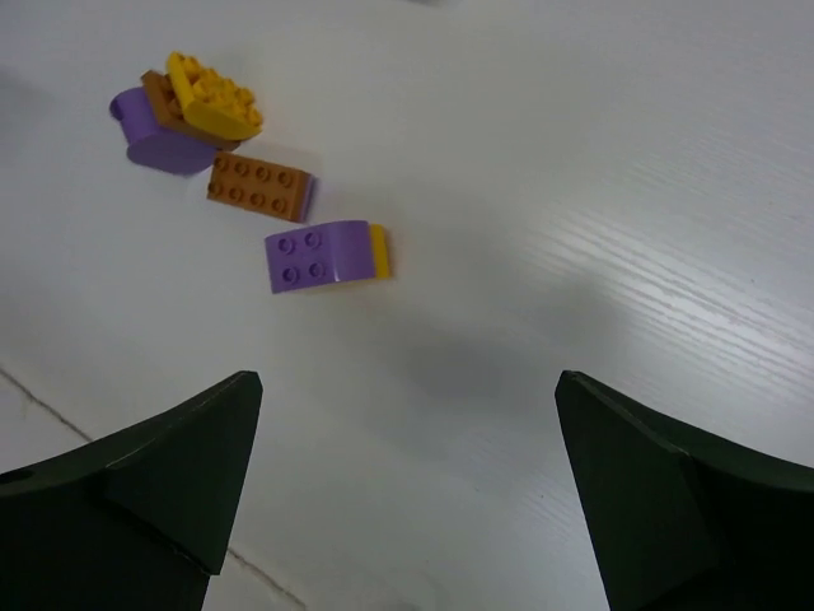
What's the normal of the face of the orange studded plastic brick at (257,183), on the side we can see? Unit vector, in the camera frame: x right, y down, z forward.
x=-0.31, y=0.10, z=-0.95
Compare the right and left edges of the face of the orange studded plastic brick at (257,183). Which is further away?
Left
